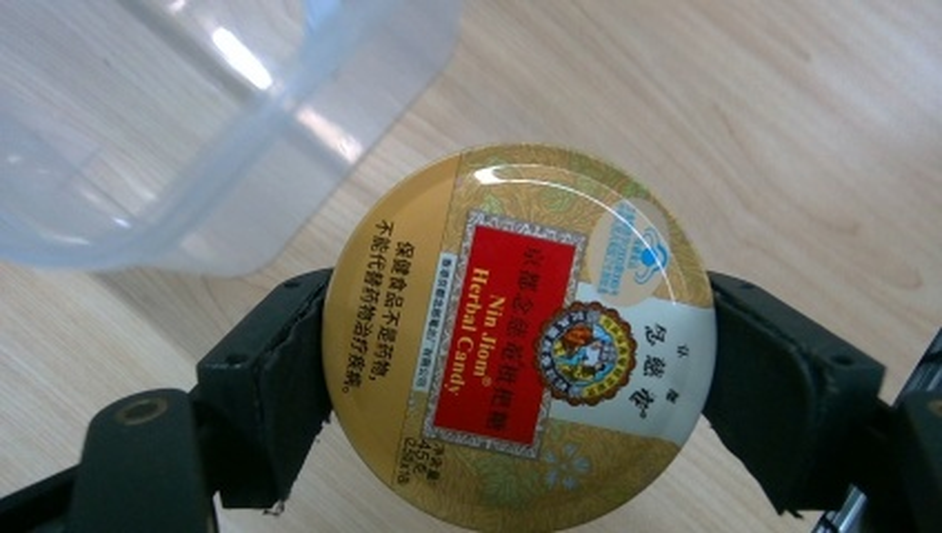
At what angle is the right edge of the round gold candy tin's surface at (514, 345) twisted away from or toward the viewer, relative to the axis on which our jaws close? 2 degrees toward
